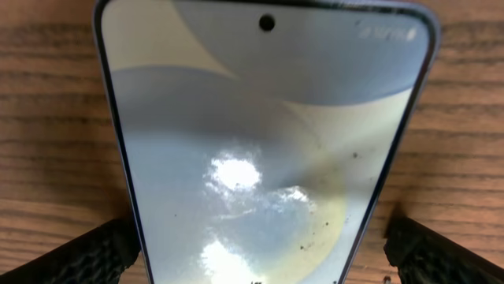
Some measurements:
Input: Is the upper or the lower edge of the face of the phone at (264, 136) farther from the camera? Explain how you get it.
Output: Normal (right, down, forward): (0.00, 0.48, -0.88)
Result: Lower
